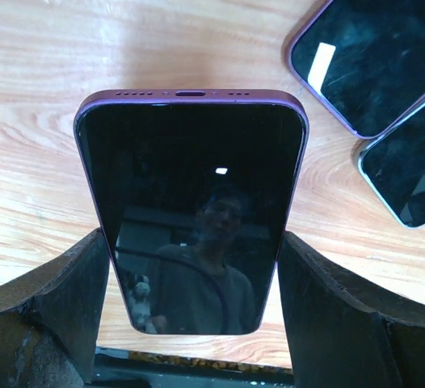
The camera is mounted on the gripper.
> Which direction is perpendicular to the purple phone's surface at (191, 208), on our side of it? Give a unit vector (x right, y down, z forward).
[0.02, 0.66, -0.75]
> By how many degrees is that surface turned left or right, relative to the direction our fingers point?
0°.
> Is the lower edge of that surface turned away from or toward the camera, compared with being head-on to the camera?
Away.
